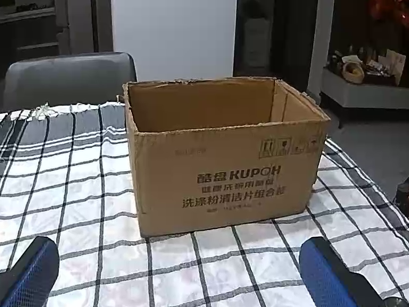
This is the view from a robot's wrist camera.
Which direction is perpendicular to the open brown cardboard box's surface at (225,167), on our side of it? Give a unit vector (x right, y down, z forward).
[0.26, 0.55, -0.80]
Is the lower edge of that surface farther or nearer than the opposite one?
Farther
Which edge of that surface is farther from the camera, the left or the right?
Right
